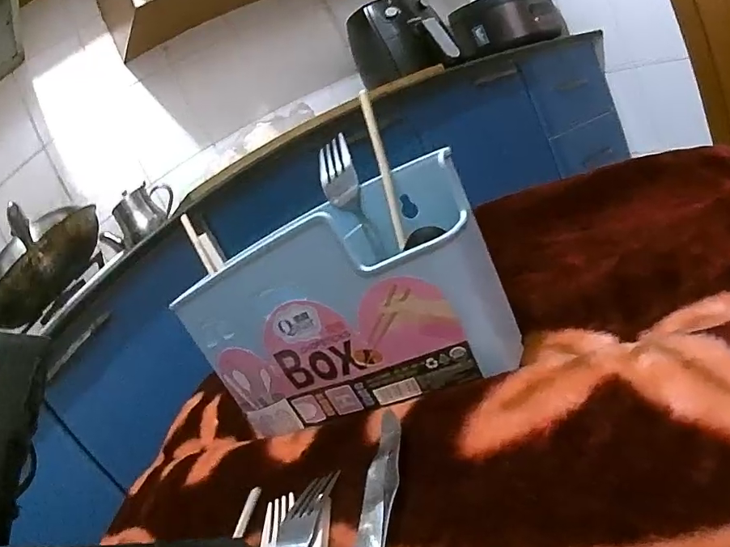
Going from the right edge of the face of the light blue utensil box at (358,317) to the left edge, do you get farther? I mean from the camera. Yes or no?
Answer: yes
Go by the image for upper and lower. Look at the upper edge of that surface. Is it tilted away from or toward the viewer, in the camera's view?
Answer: toward the viewer
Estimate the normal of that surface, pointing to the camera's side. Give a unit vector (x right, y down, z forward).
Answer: [-0.31, 0.38, -0.87]
